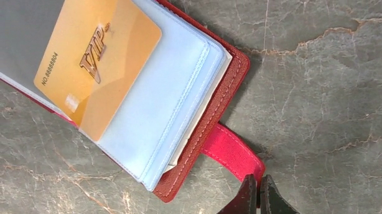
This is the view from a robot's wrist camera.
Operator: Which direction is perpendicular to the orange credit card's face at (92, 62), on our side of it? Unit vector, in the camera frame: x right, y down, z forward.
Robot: x=-0.48, y=0.18, z=-0.86
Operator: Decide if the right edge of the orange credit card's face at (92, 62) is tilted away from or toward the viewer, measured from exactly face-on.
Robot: Toward.
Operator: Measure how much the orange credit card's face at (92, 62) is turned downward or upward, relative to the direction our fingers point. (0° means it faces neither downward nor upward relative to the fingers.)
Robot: Up by 32°.
